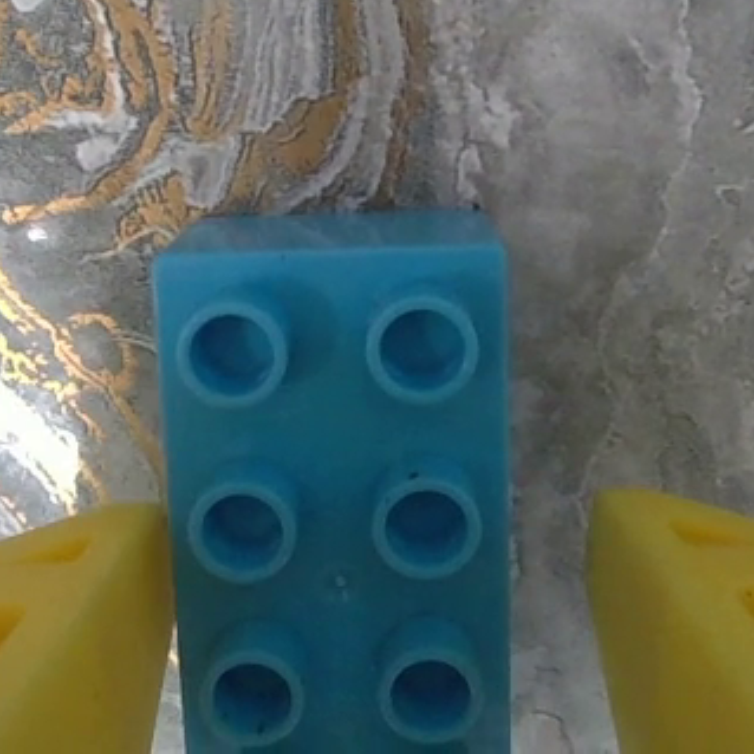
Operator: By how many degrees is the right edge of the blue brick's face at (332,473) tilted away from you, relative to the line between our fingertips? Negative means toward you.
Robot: 0
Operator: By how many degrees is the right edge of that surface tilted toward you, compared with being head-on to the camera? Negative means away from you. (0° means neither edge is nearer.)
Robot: 3
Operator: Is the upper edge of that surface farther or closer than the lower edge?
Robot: closer
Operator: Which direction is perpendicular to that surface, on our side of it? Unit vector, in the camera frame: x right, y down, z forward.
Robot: x=0.01, y=0.31, z=-0.95
